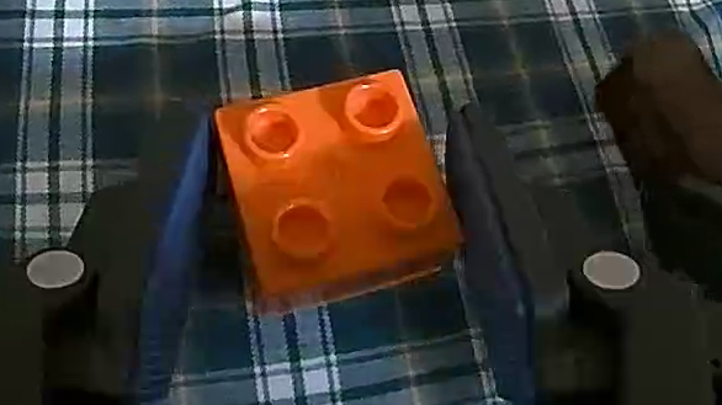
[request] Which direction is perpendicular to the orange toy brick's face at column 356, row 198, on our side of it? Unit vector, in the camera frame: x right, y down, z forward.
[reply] (0.17, -0.16, -0.97)
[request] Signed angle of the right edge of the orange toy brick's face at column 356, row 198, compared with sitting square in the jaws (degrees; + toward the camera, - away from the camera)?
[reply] -6
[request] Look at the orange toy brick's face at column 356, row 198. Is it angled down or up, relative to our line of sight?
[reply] up
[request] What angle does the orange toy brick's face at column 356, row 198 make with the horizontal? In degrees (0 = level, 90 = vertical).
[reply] 12°
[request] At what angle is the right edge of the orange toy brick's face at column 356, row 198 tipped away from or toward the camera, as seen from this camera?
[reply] 10° away
